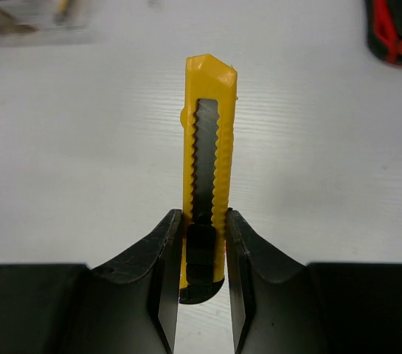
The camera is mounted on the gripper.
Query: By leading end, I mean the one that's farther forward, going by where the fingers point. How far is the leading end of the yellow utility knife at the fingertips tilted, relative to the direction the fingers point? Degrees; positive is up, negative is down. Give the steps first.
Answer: Ends: upper (212, 54); lower (202, 304)
Axis, lower to upper (right, down, forward): (0.03, -0.95, -0.30)
Fingers: (0.01, -0.76, 0.65)
Result: 58
